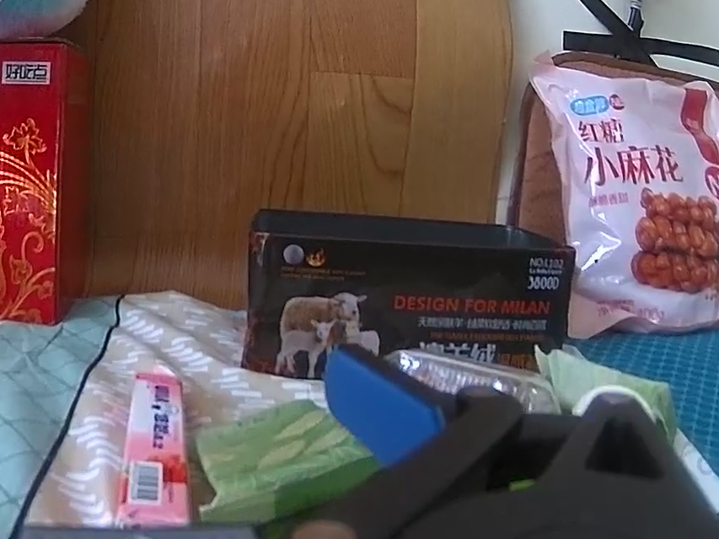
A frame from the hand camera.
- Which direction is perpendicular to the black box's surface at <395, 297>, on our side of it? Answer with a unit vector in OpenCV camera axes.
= (0.14, 0.16, -0.98)
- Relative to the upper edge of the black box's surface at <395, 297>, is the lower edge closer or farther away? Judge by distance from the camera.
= farther away
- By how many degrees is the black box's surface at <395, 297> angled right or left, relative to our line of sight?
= right by 11 deg
